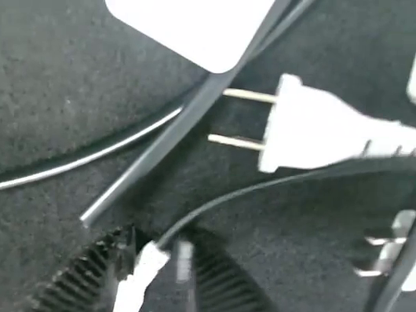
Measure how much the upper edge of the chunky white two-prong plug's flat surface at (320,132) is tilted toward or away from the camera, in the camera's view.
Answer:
Toward the camera by 25 degrees
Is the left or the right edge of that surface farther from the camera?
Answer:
The right edge
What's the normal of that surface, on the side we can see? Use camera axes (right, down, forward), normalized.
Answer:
(0.11, 0.44, -0.89)
